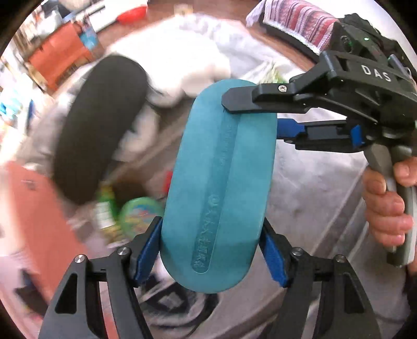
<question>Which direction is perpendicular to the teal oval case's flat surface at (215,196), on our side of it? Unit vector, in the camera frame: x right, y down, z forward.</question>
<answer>(-0.05, -0.12, -0.99)</answer>
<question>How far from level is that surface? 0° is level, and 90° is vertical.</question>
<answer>7 deg</answer>
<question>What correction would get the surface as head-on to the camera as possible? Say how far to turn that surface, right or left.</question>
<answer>0 deg</answer>
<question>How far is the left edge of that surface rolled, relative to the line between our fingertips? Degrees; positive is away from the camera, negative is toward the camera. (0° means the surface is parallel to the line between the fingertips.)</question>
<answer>4</answer>
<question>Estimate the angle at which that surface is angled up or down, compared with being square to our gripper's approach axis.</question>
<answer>20 deg up</answer>
